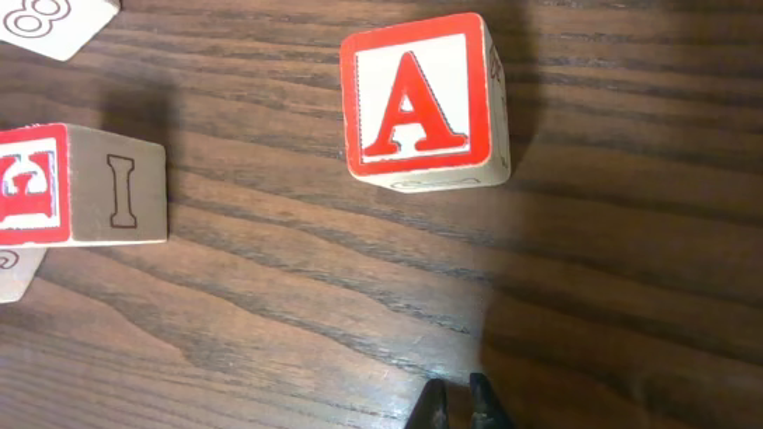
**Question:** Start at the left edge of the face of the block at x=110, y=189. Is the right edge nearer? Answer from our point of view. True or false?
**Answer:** false

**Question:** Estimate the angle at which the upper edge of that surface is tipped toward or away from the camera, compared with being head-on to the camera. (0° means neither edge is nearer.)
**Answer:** away from the camera by 6°

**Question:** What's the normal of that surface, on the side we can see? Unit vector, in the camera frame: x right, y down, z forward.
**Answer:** x=0.93, y=-0.04, z=-0.36

